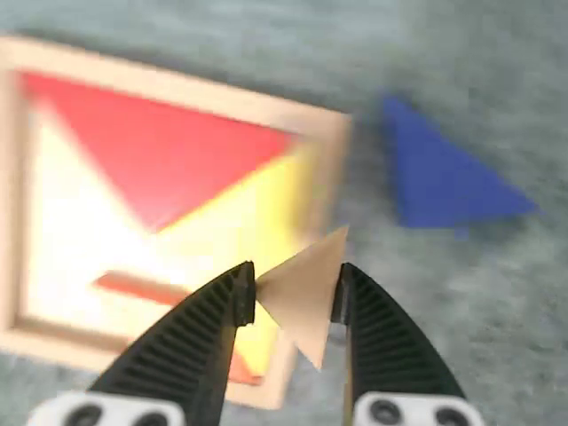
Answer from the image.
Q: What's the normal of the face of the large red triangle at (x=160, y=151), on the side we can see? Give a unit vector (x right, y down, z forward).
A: [-0.06, 0.23, -0.97]
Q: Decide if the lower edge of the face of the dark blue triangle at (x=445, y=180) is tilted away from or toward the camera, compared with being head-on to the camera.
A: away from the camera
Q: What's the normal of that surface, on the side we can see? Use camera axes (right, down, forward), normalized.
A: [-0.09, 0.26, -0.96]
